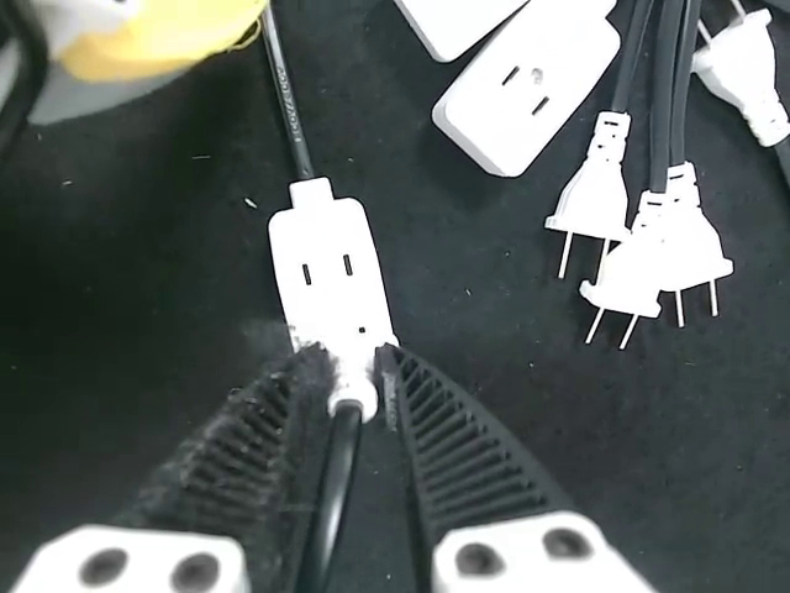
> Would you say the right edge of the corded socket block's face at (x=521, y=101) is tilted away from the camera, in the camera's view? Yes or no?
yes
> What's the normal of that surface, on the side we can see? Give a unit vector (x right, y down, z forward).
(0.16, 0.25, -0.96)
